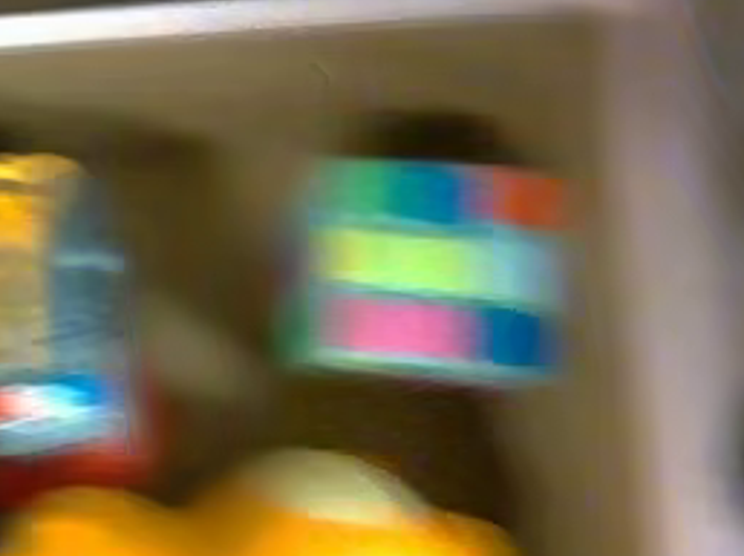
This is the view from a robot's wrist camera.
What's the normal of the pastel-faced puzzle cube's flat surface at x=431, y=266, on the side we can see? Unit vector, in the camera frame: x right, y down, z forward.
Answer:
x=0.31, y=-0.22, z=-0.93
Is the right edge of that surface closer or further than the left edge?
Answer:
further
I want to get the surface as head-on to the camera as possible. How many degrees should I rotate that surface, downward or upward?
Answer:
turn it 14° downward
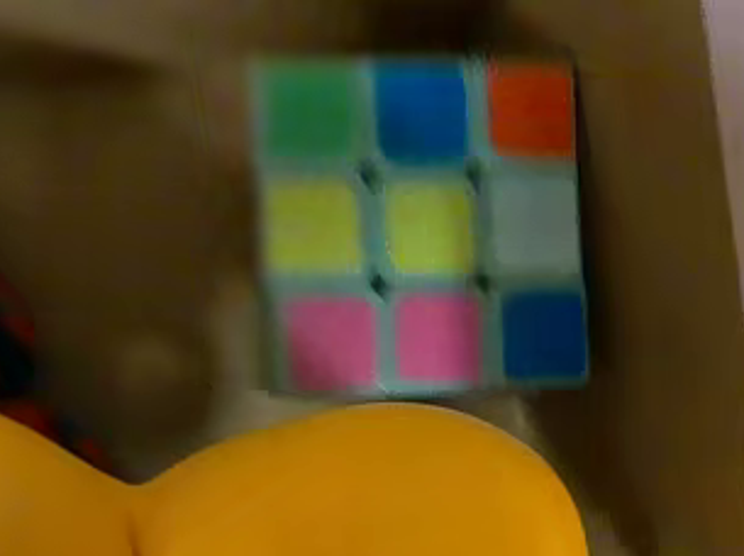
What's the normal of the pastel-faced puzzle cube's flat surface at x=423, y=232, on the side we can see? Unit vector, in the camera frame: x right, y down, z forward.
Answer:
x=0.15, y=-0.17, z=-0.97
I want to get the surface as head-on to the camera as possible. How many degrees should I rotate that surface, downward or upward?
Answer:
turn it 13° downward
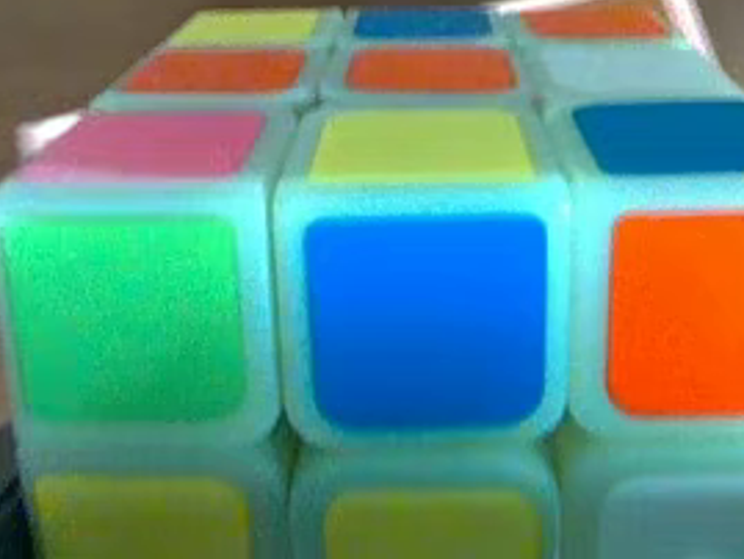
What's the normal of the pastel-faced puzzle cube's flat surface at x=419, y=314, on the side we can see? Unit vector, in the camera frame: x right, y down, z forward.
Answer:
x=-0.06, y=0.47, z=-0.88
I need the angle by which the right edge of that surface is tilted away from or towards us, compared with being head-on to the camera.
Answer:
0°
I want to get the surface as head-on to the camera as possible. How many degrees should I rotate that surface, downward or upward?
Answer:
turn it 30° upward
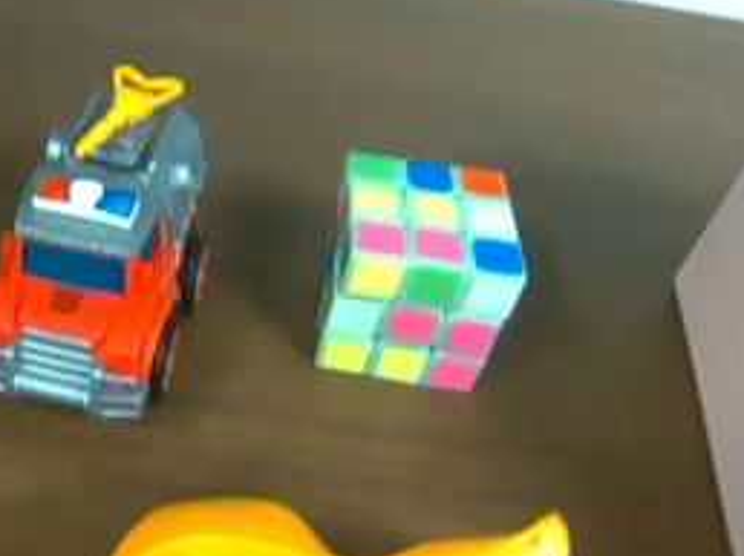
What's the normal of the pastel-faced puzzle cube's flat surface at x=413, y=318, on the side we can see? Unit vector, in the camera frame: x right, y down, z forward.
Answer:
x=-0.02, y=0.66, z=-0.75
